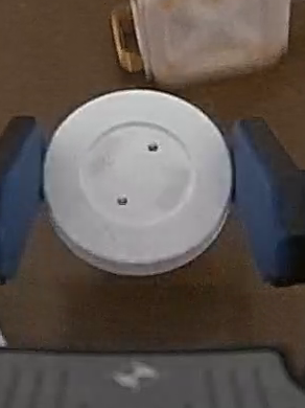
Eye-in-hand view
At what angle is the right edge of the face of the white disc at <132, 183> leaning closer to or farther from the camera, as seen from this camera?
2 degrees closer to the camera
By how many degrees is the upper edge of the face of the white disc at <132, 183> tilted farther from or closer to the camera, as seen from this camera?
22 degrees farther from the camera
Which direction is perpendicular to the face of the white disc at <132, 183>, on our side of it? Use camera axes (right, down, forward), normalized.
x=-0.02, y=-0.35, z=-0.93
